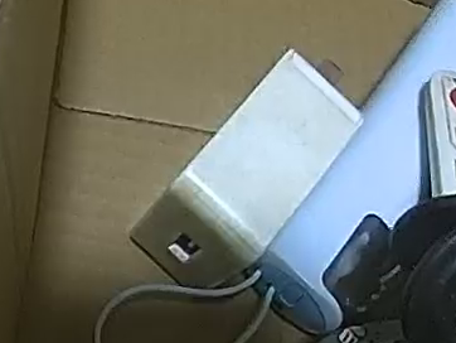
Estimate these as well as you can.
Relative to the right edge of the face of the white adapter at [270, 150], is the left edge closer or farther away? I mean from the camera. Closer
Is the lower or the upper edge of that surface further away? Upper
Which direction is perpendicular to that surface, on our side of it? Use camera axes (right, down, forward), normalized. (0.38, -0.33, -0.86)
